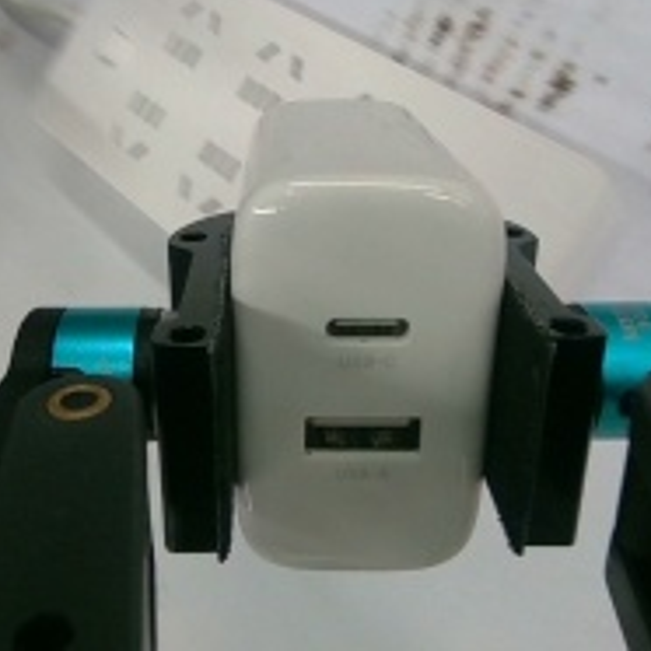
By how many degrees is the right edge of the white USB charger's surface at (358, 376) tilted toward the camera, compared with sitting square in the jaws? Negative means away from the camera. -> 0
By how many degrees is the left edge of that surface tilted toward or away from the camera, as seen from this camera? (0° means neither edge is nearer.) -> 8° toward the camera
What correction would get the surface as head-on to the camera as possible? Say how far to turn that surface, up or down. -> turn it 28° up
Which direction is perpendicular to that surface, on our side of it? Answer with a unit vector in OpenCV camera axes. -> (0.08, 0.42, -0.91)
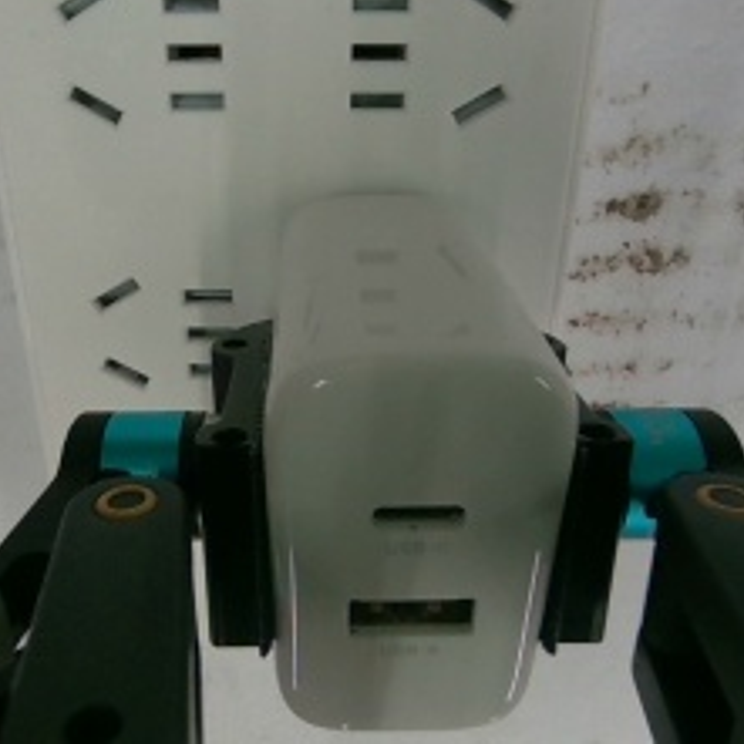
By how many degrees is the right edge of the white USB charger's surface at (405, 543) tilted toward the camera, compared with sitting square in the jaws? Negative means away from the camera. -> -1
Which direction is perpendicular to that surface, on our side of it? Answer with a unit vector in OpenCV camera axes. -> (0.10, 0.44, -0.89)
